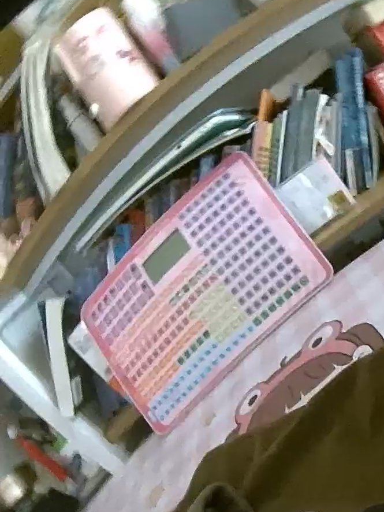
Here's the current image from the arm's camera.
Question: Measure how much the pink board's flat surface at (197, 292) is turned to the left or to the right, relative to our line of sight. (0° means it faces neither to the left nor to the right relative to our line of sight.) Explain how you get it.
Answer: Normal (right, down, forward): x=-0.41, y=-0.14, z=-0.90
Result: 24 degrees left.

